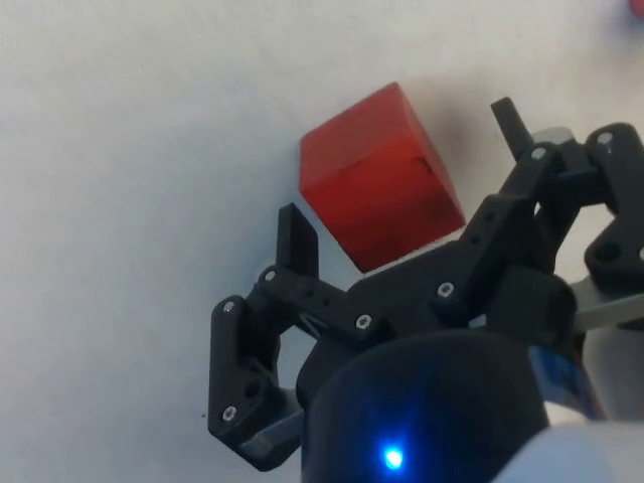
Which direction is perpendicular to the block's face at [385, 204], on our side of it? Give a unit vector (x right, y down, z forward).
(-0.02, 0.56, -0.83)
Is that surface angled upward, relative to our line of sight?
No.
